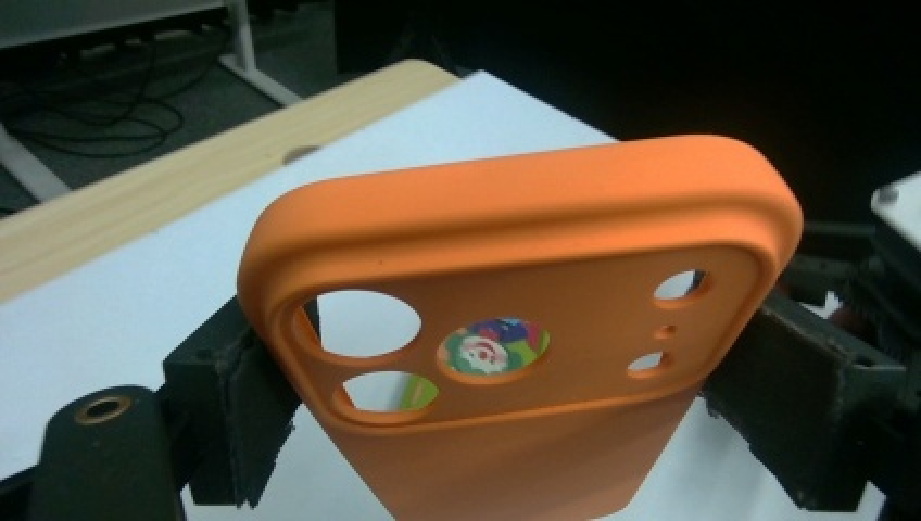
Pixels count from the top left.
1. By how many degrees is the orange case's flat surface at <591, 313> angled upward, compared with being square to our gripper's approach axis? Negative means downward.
-25
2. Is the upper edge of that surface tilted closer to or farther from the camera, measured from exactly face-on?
closer
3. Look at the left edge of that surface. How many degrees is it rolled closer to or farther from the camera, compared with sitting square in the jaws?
closer by 5°
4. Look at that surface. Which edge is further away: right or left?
right
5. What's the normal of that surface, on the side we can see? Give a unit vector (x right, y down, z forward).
x=0.08, y=0.69, z=-0.72
